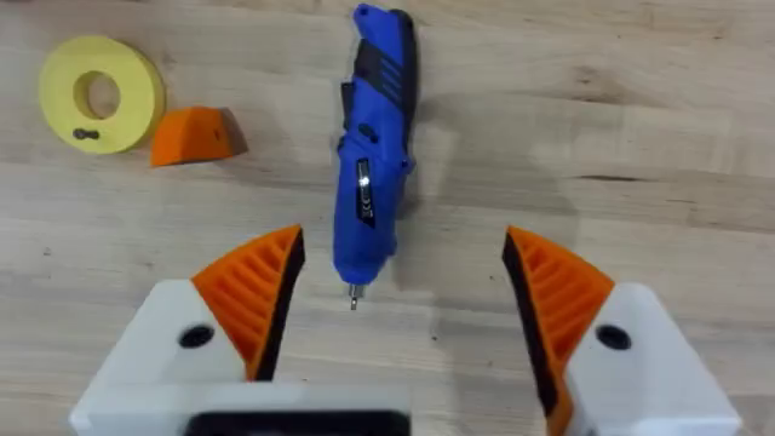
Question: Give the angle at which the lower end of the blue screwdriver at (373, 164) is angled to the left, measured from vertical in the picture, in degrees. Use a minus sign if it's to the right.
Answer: 7

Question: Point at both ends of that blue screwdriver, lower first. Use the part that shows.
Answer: (355, 309) and (393, 8)

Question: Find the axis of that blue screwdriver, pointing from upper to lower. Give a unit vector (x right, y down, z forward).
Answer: x=-0.13, y=0.98, z=0.13

